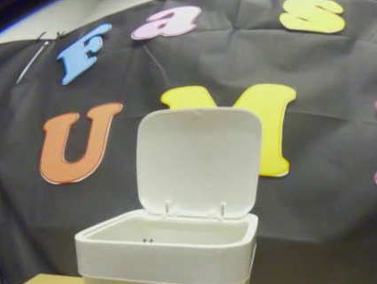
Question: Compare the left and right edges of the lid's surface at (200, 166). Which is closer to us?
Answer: Right

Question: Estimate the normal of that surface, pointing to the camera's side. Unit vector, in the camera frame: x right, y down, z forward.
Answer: (-0.29, -0.08, -0.95)

